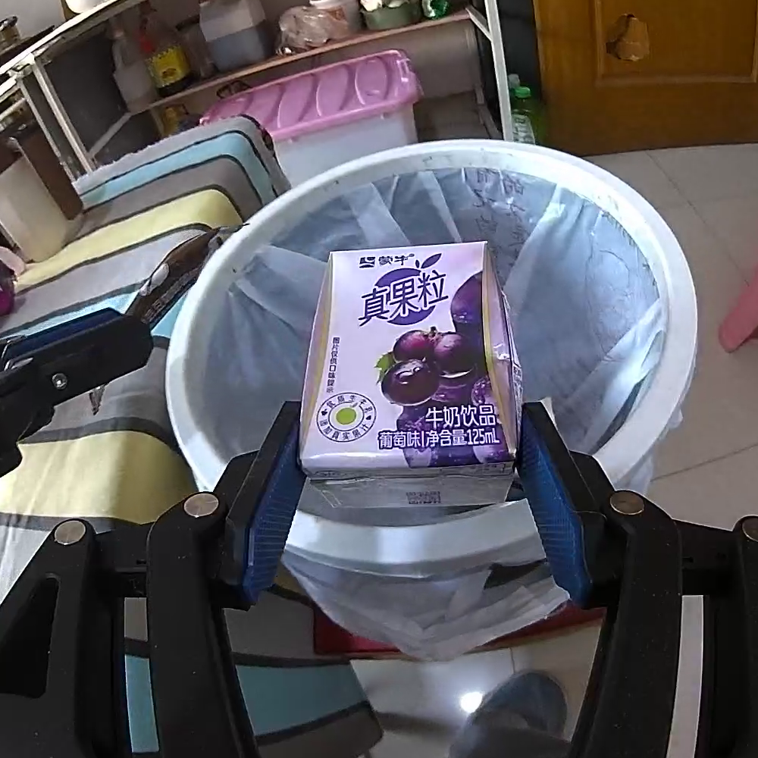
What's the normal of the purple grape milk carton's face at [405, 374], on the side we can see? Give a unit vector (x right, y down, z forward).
[-0.14, -0.49, -0.86]
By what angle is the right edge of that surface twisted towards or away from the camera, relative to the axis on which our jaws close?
5° towards
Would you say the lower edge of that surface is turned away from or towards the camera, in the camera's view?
Towards
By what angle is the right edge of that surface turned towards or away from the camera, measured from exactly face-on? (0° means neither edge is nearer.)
6° towards
